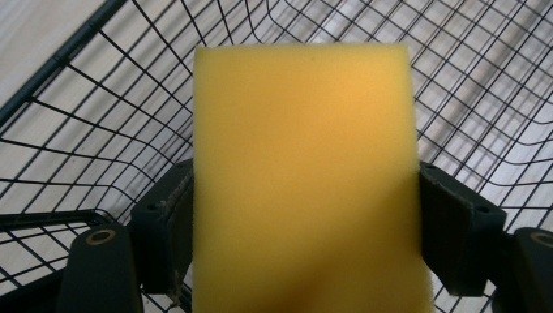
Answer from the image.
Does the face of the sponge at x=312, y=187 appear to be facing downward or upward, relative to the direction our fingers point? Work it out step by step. Normal (right, down, forward): x=0.03, y=-0.06, z=-1.00
Fingers: x=0.00, y=-0.30, z=0.95
Result: up
